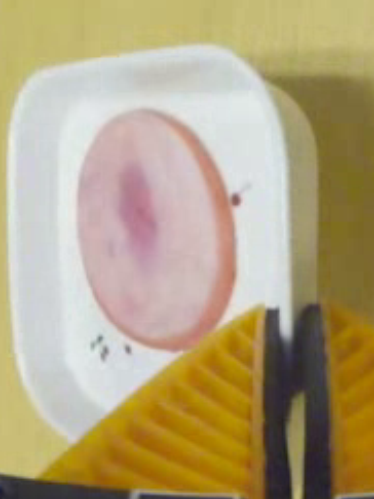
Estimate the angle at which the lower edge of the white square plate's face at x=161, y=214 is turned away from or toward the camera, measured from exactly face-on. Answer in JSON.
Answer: {"direction": "away", "degrees": 5}
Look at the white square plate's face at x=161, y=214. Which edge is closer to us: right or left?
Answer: Right
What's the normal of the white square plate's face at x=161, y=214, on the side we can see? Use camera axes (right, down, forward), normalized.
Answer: [-0.69, 0.11, -0.71]
